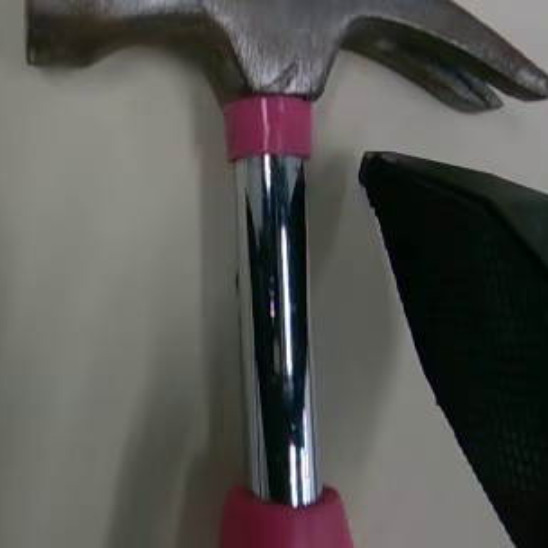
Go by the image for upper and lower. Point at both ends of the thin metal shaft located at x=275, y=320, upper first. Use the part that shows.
x=269, y=155 and x=282, y=504

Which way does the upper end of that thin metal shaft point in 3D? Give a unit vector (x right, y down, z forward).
[-0.01, -1.00, -0.02]

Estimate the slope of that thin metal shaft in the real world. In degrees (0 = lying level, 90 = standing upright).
1 deg

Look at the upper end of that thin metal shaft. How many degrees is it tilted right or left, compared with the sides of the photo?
left by 2 deg

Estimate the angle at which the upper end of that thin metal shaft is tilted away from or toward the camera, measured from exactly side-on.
toward the camera by 5 deg

